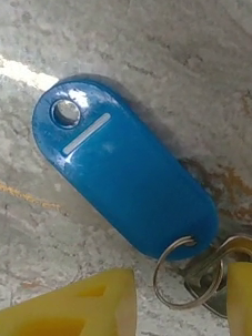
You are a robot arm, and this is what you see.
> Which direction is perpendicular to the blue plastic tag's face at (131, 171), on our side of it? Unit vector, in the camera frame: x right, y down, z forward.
x=-0.20, y=0.39, z=-0.90
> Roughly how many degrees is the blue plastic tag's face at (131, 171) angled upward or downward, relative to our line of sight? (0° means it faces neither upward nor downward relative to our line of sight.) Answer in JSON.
{"direction": "down", "degrees": 24}
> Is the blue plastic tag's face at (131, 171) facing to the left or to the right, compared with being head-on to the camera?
Left
